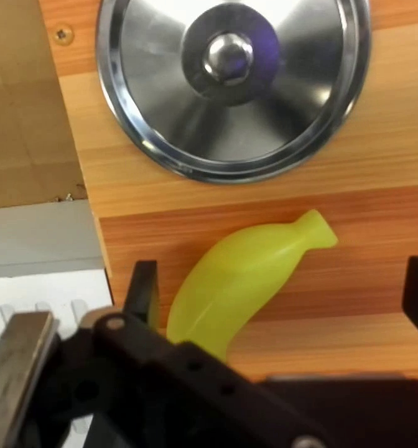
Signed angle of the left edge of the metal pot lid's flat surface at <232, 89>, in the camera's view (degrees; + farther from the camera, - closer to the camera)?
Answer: 2
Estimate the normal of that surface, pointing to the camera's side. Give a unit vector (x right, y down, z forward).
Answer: x=-0.09, y=0.39, z=-0.92
